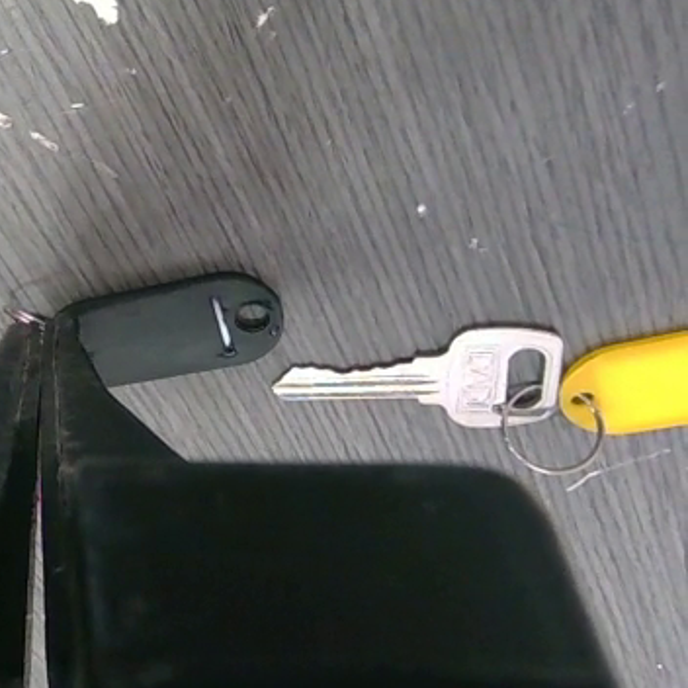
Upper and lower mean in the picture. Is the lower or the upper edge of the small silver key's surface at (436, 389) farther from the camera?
Lower

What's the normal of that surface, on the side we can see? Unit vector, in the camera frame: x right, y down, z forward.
(0.06, 0.63, -0.77)

